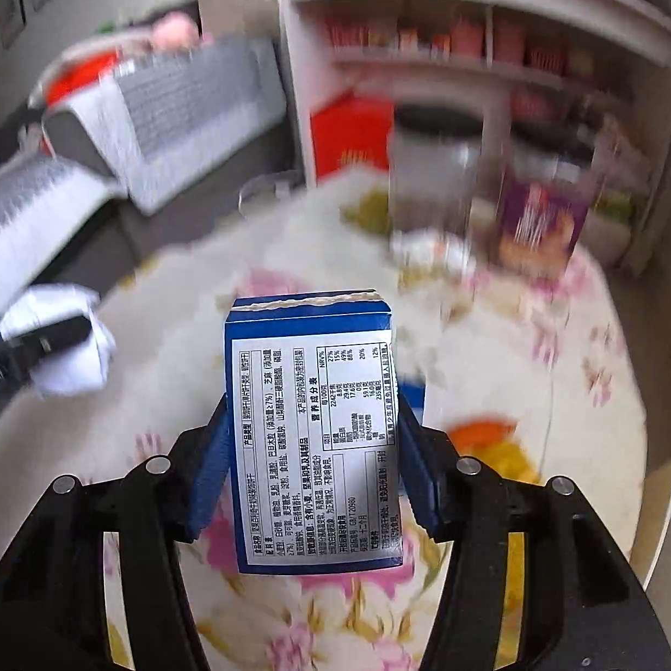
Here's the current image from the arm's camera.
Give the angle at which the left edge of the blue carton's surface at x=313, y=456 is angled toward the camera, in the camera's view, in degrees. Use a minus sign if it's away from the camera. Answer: 2
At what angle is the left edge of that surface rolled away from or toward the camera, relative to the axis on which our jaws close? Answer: 2° toward
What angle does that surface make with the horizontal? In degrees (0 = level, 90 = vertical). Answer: 27°
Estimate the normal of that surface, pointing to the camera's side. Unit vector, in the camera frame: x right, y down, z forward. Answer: x=0.10, y=-0.23, z=-0.97
